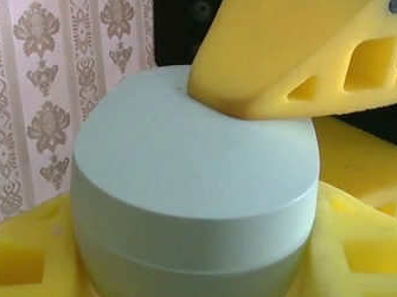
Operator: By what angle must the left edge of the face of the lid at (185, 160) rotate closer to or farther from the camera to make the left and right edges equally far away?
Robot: Turn it 4° farther from the camera
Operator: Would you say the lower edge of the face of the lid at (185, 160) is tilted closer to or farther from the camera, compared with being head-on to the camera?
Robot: Closer to the camera
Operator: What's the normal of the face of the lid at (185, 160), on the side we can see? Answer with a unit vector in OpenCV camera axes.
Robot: (0.06, -0.77, -0.63)
